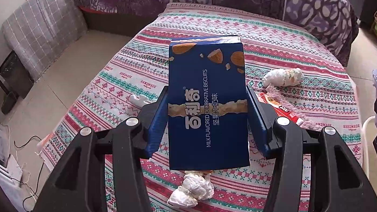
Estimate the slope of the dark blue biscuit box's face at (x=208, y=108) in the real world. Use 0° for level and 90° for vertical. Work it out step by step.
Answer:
Normal (right, down, forward): [-0.12, 0.03, -0.99]
Up: [-0.16, -0.49, -0.86]
Result: 31°
